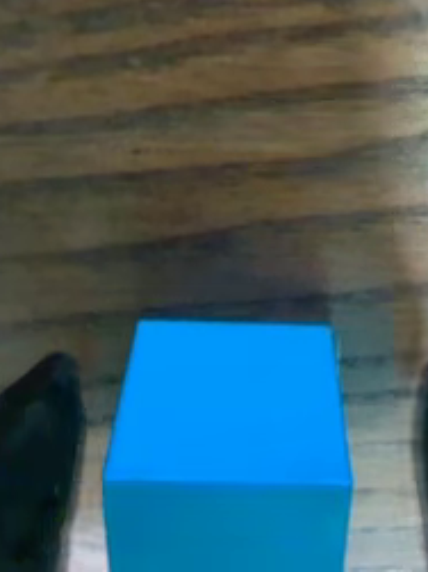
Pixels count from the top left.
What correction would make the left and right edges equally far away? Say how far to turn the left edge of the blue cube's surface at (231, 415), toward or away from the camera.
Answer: turn it 2° away from the camera
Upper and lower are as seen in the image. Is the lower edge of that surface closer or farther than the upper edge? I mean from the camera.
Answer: closer
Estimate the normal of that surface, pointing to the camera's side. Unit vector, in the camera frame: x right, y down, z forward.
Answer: (0.02, -0.79, -0.61)
